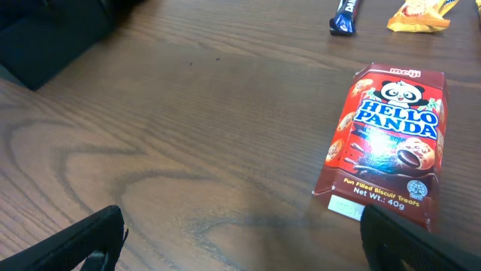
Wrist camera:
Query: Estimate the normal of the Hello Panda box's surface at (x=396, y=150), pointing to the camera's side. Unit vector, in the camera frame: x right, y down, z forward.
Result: x=-0.14, y=-0.54, z=-0.83
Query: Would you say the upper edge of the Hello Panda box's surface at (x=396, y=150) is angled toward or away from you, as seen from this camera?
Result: Away.
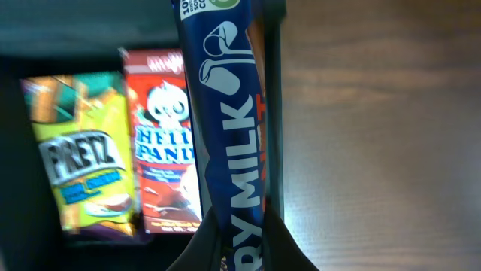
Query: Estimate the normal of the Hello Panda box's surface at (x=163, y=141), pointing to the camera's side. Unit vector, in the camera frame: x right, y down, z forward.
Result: x=-0.09, y=0.24, z=-0.97
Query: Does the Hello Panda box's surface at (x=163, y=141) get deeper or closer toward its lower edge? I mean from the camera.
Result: Deeper.
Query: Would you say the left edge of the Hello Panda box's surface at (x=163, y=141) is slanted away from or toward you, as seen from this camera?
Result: Away.
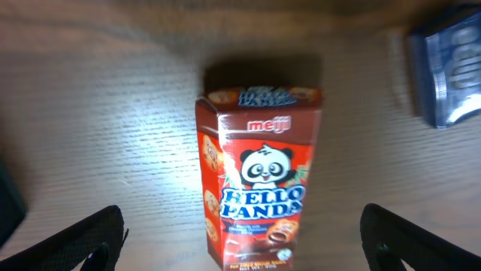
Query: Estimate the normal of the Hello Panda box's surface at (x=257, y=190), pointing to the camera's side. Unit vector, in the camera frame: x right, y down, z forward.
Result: x=0.14, y=0.46, z=-0.88
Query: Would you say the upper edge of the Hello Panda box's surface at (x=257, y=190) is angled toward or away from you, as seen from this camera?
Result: Toward.
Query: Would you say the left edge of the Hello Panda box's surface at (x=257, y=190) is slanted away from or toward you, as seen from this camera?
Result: Toward.
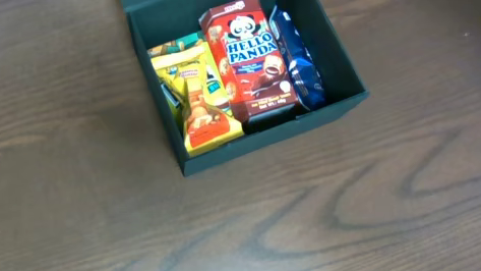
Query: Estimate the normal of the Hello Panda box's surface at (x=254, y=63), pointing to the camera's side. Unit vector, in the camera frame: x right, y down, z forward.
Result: x=0.13, y=-0.28, z=-0.95
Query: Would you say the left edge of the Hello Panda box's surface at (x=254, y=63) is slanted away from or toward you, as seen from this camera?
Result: Toward.
